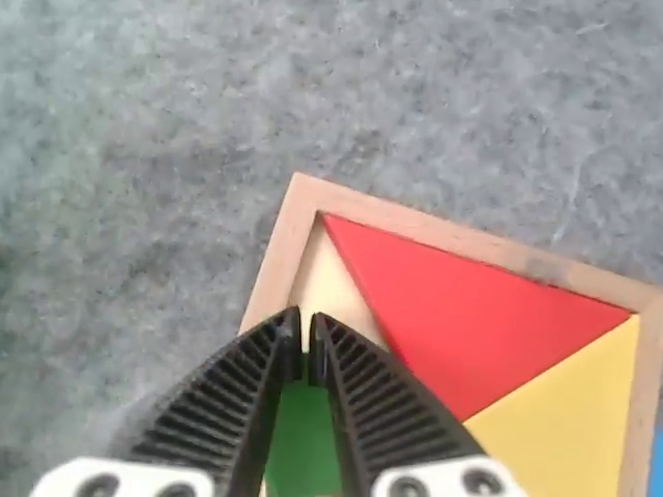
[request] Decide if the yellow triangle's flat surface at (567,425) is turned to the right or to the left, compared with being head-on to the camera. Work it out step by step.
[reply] Normal (right, down, forward): x=0.09, y=-0.23, z=-0.97
Result: to the right
